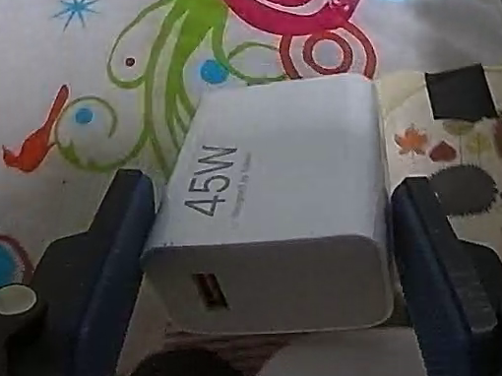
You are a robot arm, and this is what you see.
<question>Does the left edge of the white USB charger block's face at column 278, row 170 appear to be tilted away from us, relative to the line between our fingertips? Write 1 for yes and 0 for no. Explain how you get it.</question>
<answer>Normal (right, down, forward): x=-0.19, y=-0.71, z=-0.68
Line between the fingertips: x=1.00, y=0.01, z=-0.01
Result: 1</answer>
